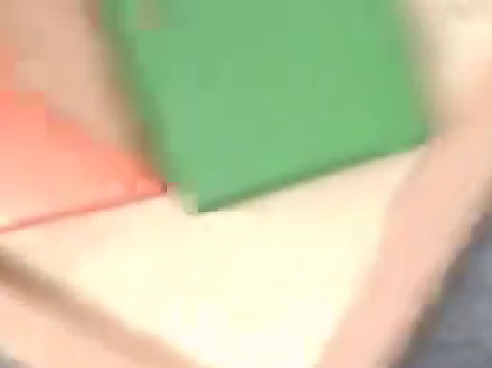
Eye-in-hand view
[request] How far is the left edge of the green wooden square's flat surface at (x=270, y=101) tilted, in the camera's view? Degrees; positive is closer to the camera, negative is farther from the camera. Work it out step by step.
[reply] Normal (right, down, forward): x=-0.07, y=0.06, z=-1.00
Result: -2
